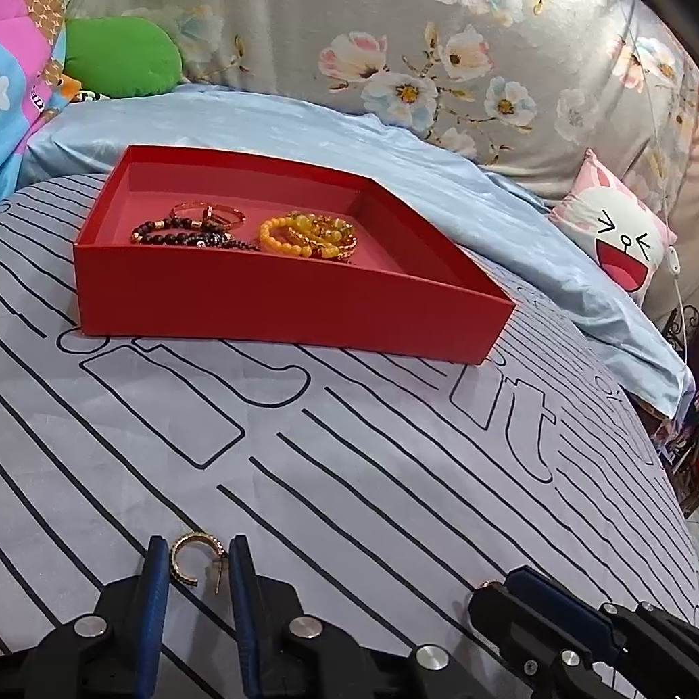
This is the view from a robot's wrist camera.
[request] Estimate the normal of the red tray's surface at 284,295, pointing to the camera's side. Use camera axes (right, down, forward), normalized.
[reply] (0.28, 0.66, -0.70)
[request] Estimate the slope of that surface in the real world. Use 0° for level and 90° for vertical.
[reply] 89°
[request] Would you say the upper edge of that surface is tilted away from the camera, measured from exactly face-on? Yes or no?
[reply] no
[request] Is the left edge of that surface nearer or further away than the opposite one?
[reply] nearer
